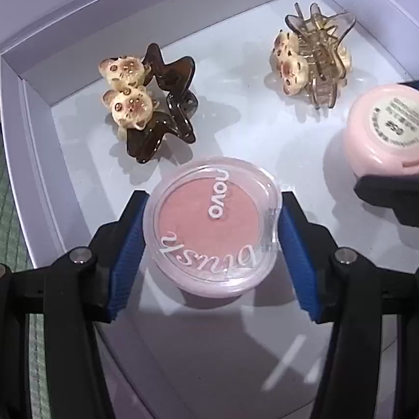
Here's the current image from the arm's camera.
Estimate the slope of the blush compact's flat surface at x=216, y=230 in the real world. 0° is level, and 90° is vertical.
13°
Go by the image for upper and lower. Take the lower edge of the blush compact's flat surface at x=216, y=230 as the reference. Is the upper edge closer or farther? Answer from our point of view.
farther
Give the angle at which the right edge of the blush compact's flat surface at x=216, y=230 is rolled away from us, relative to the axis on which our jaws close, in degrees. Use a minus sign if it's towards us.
3
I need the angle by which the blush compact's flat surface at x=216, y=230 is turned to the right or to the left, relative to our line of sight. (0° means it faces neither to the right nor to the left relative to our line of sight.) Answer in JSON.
{"direction": "right", "degrees": 5}
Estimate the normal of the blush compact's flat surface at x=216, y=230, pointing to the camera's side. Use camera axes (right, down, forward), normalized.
(0.06, -0.37, -0.93)
